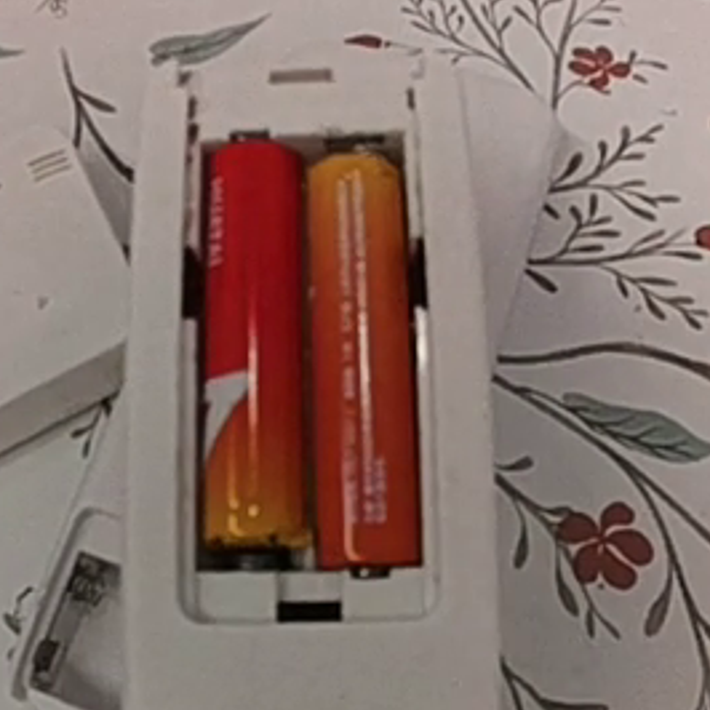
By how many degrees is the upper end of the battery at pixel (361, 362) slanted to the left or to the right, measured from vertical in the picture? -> left by 3 degrees
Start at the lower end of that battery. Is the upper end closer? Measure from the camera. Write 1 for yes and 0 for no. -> 0
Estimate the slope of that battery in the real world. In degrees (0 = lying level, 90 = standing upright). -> 7 degrees
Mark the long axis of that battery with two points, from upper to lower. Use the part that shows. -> (349, 153) and (371, 572)
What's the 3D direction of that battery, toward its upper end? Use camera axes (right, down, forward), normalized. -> (-0.05, -0.95, 0.32)
